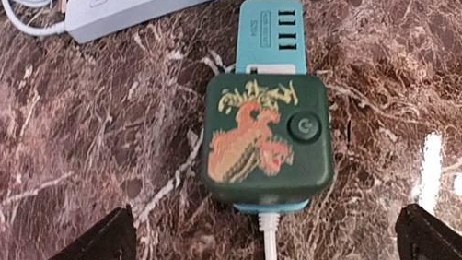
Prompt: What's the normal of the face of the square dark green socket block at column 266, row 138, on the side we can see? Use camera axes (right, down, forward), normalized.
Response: (-0.05, -0.30, -0.95)

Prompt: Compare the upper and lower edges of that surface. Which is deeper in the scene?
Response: The upper edge

